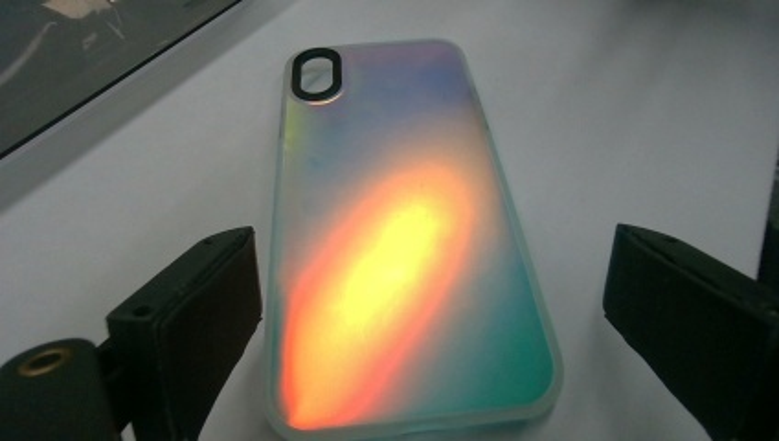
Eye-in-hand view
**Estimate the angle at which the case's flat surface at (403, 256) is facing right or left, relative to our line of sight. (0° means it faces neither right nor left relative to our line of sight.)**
Right by 2°

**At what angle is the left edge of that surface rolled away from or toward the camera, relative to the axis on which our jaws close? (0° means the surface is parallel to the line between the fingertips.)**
0°

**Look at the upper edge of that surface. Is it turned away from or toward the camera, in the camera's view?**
Away

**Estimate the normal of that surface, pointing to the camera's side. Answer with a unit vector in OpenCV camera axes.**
x=0.00, y=-0.53, z=-0.85

